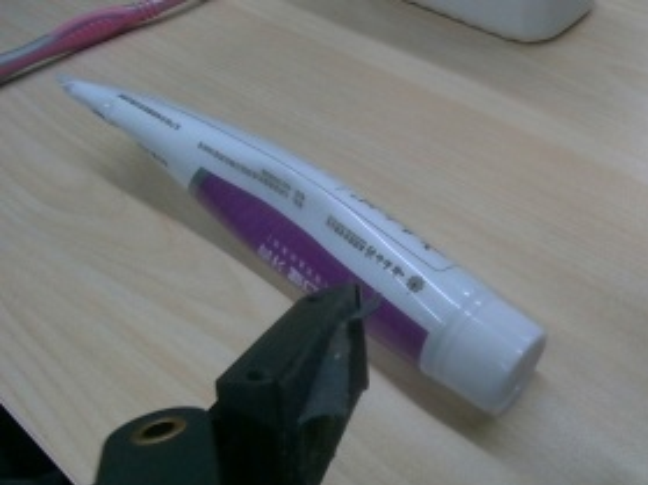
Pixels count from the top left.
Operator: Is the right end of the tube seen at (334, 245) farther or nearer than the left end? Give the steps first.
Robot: Ends: right (530, 378); left (75, 69)
Axis, left to right (right, down, forward): (0.66, 0.47, -0.59)
Result: Nearer.
